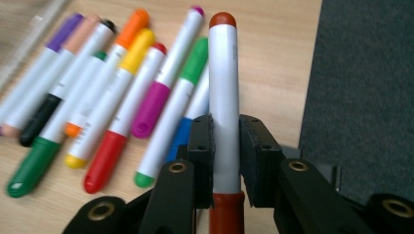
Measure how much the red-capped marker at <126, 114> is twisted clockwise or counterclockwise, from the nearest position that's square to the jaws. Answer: 22 degrees CW
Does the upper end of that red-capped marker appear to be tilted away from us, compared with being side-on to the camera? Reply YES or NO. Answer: YES
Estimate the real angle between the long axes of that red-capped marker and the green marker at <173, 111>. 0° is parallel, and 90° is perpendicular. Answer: 2 degrees
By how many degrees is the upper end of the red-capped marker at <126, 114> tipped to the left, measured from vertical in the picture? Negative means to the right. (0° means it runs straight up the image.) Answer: -26
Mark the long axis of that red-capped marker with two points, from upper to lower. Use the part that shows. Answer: <160, 43> and <89, 192>
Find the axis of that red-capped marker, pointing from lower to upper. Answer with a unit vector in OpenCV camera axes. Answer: x=0.32, y=-0.90, z=0.29
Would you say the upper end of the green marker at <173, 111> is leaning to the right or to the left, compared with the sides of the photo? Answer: right
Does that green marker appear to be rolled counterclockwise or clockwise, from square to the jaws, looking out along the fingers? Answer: CW
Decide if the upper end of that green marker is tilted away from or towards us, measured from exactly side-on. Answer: away
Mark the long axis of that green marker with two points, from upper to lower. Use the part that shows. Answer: <206, 37> and <140, 186>
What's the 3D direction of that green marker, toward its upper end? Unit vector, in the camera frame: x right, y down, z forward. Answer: x=0.35, y=-0.90, z=0.26
